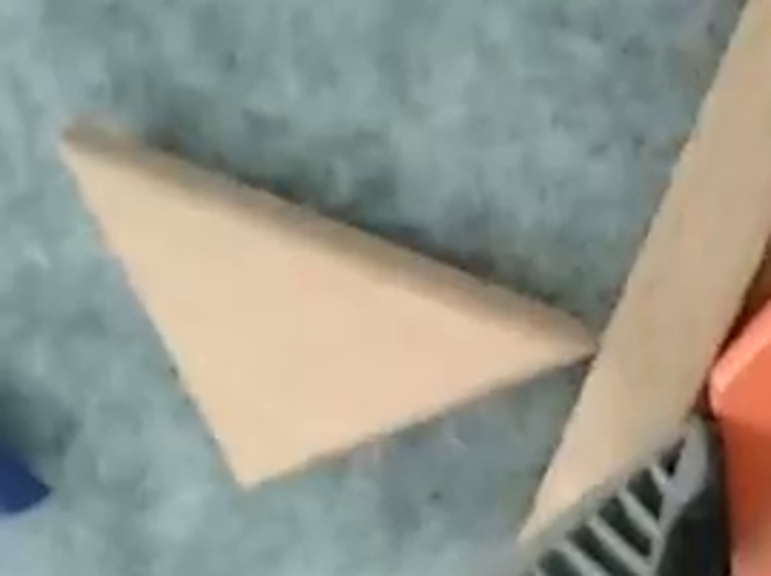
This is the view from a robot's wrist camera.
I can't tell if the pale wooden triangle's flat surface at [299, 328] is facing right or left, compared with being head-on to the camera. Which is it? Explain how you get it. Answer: Normal (right, down, forward): [-0.31, 0.28, -0.91]
Result: left
